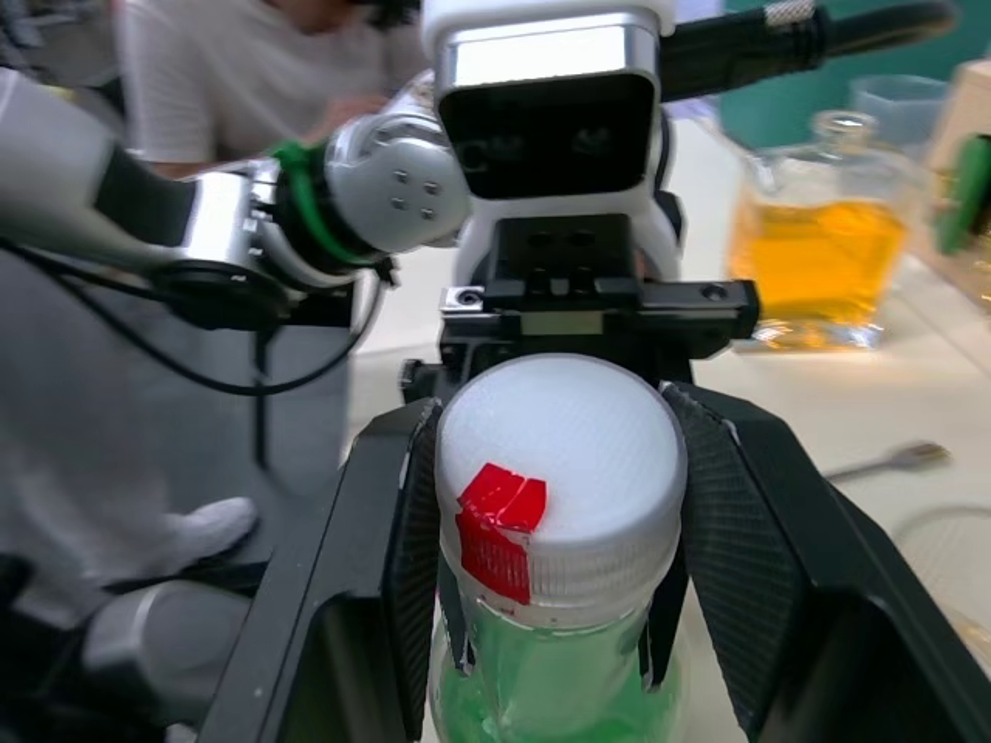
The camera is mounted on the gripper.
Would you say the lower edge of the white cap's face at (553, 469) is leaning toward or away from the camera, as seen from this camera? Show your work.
Normal (right, down, forward): (-0.06, -0.78, -0.62)
Result: Toward the camera
